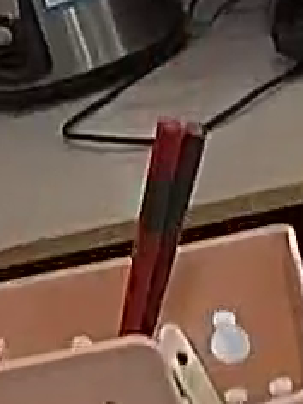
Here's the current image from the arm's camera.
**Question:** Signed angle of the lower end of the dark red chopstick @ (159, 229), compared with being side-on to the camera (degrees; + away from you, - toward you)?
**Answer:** 35

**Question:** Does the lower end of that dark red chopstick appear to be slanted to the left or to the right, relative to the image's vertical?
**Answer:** To the left.

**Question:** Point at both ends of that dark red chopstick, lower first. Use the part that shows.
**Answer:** (134, 337) and (183, 120)

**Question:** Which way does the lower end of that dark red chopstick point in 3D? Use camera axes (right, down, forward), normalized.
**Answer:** x=-0.18, y=0.82, z=0.54

